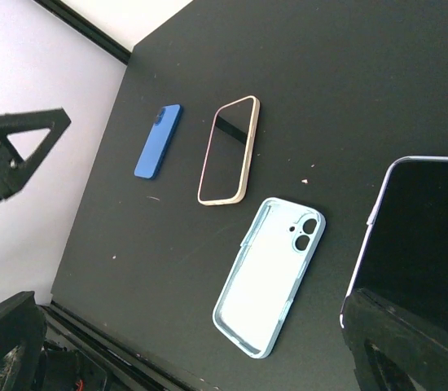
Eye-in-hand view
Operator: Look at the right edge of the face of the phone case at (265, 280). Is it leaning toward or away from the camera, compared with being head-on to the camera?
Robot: toward the camera
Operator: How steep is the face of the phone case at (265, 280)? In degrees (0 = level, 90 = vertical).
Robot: 1 degree
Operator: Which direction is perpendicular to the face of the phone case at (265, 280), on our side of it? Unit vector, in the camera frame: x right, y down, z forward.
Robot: [-0.66, -0.35, -0.67]
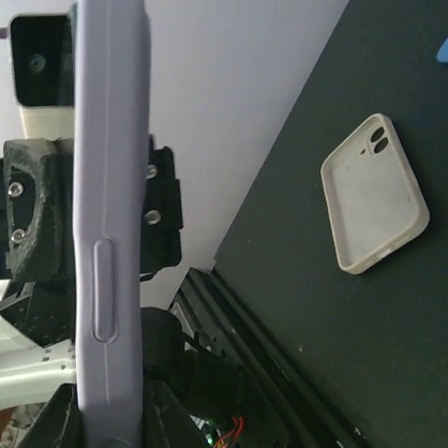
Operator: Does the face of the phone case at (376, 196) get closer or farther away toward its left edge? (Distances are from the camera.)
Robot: farther away
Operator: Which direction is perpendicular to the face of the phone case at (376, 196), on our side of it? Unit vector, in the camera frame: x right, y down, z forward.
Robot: [-0.88, -0.34, -0.32]
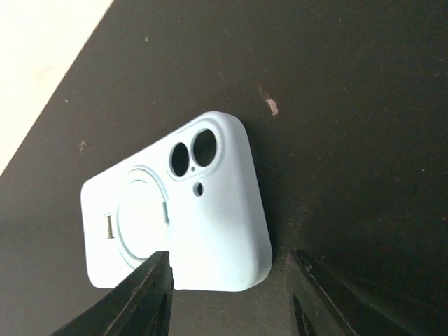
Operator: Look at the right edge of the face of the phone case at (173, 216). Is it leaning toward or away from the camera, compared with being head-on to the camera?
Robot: toward the camera
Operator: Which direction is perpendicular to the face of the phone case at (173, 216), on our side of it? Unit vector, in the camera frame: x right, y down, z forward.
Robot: [-0.65, -0.03, -0.76]
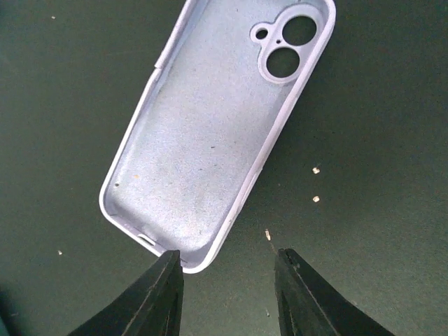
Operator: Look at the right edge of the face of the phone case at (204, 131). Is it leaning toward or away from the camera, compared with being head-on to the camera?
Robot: toward the camera
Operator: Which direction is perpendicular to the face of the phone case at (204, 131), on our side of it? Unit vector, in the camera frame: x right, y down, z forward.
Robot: [-0.26, -0.02, -0.96]
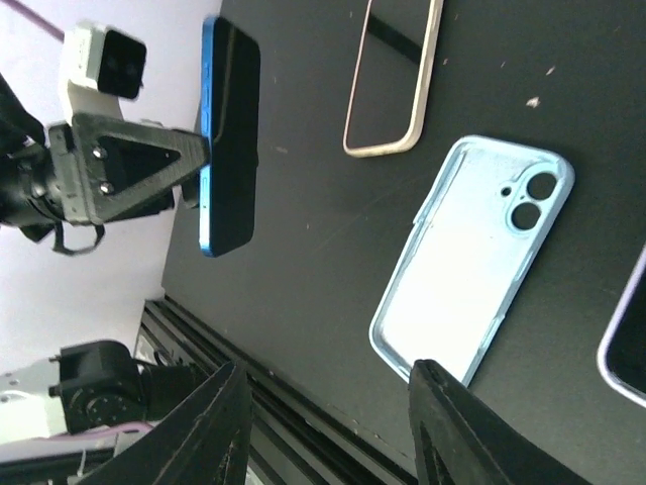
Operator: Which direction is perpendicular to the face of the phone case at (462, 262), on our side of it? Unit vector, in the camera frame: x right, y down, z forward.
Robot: [-0.77, -0.17, -0.61]
